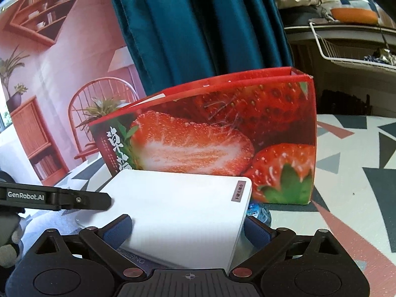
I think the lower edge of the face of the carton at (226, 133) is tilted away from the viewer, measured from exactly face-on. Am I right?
Yes.
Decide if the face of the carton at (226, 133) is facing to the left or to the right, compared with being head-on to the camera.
To the left.
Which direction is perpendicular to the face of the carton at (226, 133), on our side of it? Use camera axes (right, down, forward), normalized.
x=-0.41, y=0.44, z=-0.80
